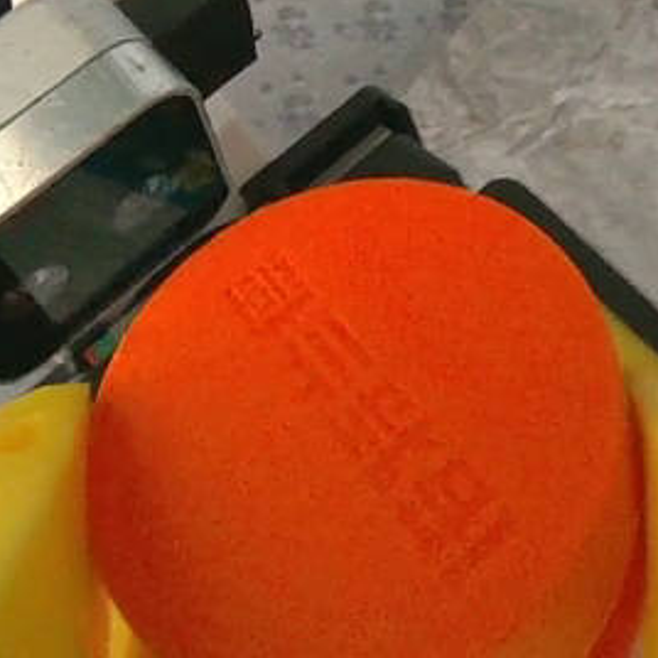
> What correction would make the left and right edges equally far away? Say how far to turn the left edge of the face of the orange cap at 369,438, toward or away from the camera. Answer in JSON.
{"turn": "toward", "degrees": 7}
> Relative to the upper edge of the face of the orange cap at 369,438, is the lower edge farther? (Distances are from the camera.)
no
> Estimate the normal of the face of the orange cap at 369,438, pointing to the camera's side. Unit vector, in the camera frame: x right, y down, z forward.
x=-0.15, y=-0.35, z=-0.92
